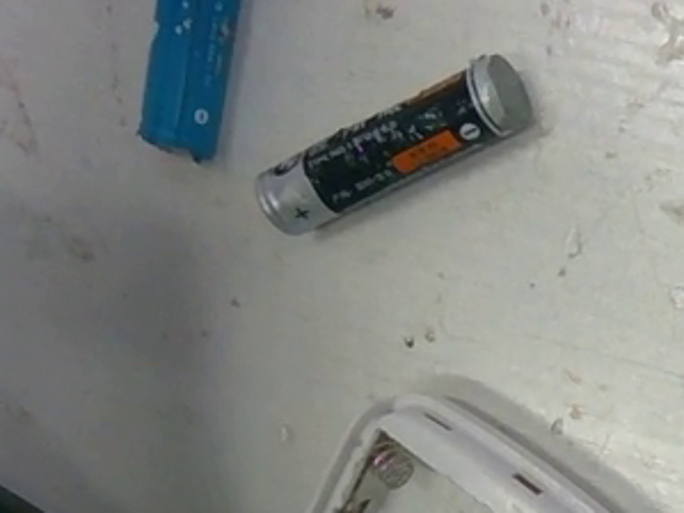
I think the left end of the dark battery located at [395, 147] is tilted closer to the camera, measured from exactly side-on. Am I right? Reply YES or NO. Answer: NO
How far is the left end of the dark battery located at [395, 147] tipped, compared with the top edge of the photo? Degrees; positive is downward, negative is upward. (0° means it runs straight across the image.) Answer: 26
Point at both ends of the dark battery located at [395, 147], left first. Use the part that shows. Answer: [264, 212] and [524, 84]
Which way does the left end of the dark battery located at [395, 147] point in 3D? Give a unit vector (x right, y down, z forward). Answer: [-0.75, 0.38, 0.54]
